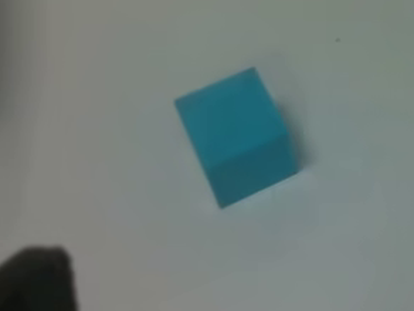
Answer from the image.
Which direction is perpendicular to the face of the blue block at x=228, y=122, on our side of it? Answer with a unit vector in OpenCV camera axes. x=-0.12, y=-0.51, z=-0.85
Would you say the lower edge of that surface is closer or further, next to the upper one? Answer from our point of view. closer
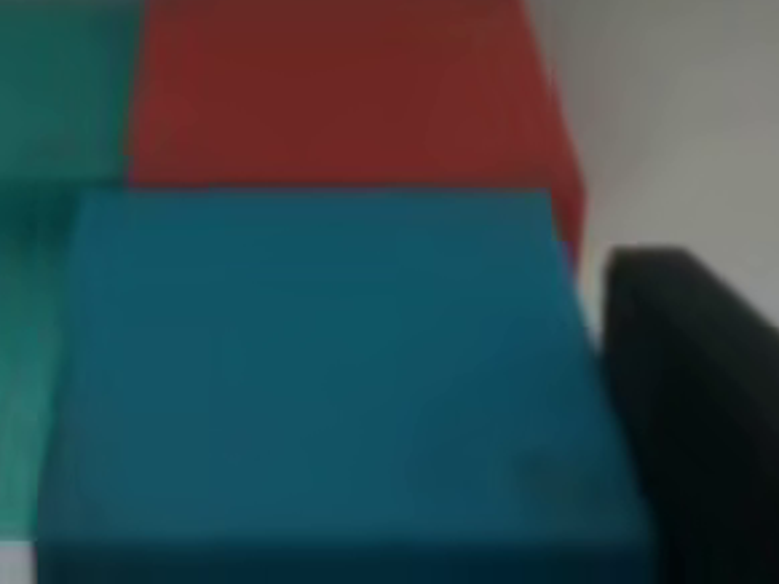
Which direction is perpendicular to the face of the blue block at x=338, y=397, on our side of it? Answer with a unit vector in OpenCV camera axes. x=0.08, y=-0.76, z=-0.65
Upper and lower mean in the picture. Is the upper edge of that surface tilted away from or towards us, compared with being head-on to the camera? away
